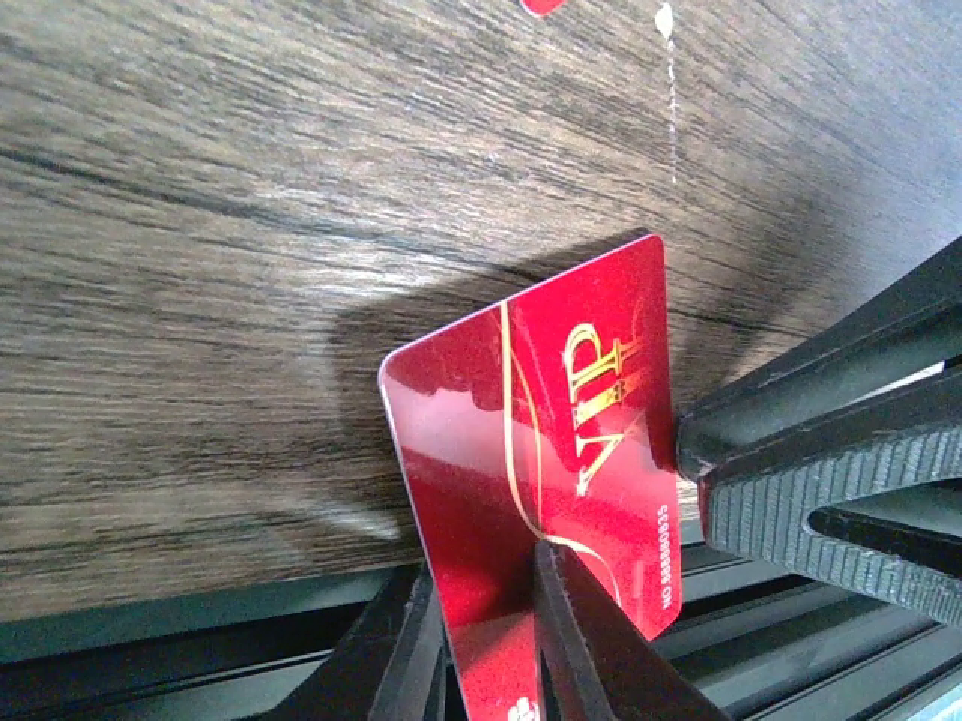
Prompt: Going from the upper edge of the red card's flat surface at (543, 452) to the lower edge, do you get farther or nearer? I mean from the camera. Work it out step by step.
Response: Normal (right, down, forward): [0.58, 0.19, -0.79]
Result: farther

